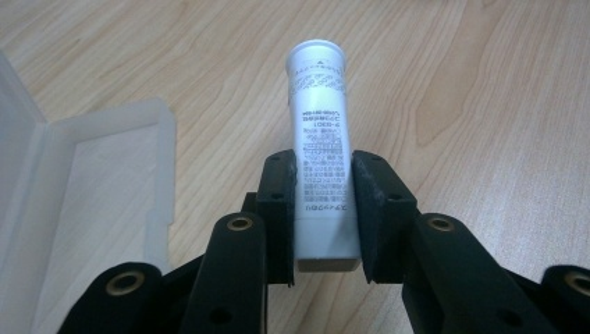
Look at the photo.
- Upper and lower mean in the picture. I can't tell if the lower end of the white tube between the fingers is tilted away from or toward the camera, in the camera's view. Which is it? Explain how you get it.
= Ends: lower (331, 271); upper (312, 39)
Axis, upper to lower (right, down, forward): [0.04, 0.91, -0.42]
Result: Toward
